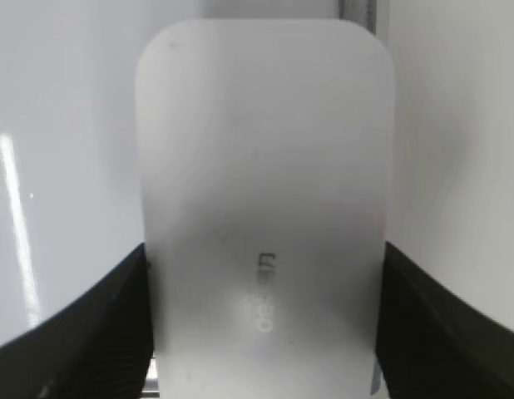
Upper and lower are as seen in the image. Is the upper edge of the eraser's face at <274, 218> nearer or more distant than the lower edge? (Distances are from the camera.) nearer
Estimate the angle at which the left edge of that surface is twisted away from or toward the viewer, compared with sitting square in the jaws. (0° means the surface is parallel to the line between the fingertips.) away by 1 degree
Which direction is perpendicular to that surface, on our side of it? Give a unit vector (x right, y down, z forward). [-0.02, 0.21, -0.98]
